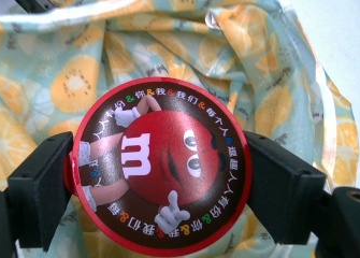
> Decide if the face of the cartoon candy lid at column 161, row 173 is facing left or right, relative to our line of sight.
Right
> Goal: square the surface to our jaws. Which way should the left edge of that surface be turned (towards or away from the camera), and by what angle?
Turn it away from the camera by 2°
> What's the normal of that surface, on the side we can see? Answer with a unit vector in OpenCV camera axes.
[0.22, -0.20, -0.95]
